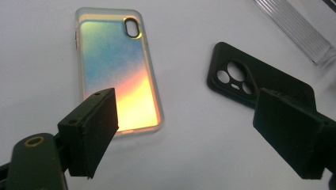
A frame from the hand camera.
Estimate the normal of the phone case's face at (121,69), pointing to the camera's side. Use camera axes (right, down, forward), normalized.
(0.28, -0.39, -0.88)

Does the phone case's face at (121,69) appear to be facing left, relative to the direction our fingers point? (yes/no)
no

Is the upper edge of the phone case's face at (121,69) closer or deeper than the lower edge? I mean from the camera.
deeper

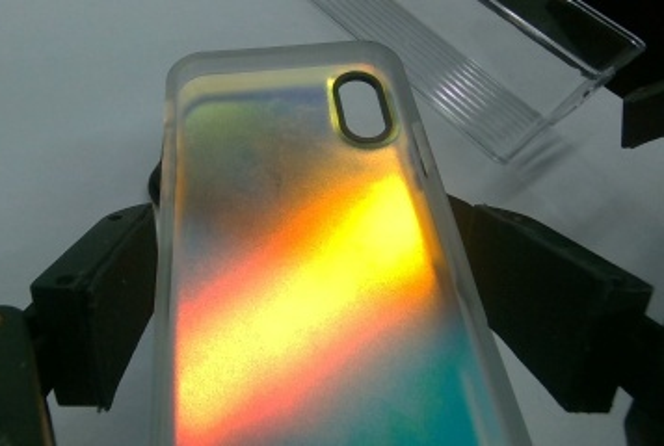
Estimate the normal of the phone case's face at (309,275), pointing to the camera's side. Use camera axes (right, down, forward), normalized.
(0.09, -0.44, -0.89)

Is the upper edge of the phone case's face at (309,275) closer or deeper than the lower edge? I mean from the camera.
deeper

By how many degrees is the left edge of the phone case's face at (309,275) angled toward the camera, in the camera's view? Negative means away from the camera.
3

